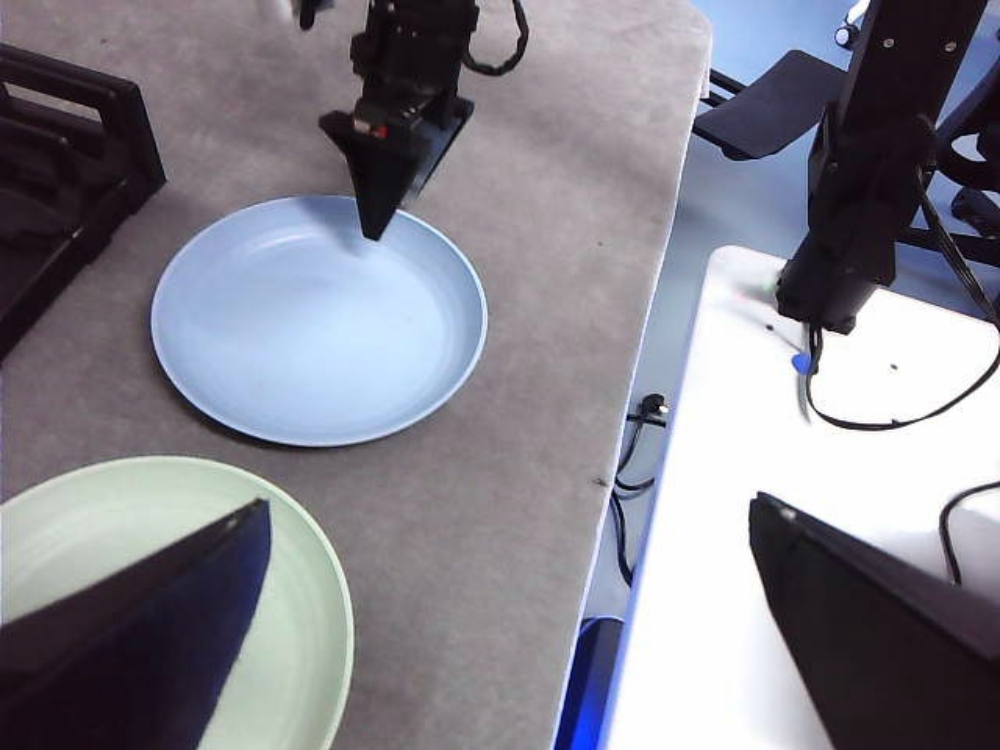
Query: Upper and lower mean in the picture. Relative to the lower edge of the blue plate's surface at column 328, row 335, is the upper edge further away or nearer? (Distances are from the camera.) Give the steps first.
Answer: Normal (right, down, forward): x=0.14, y=-0.57, z=-0.81
Result: further away
